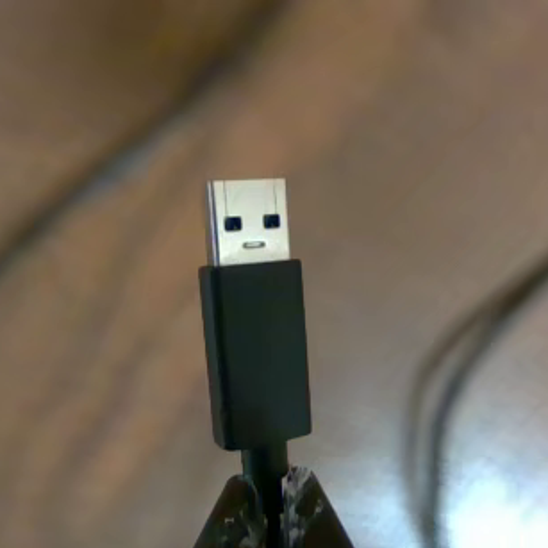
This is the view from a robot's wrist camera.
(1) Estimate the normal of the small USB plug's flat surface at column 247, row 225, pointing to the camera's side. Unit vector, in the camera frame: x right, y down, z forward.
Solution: [0.29, -0.04, -0.96]
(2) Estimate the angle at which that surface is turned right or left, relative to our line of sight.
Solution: 14° right
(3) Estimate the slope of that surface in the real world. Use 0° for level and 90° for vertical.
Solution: 22°
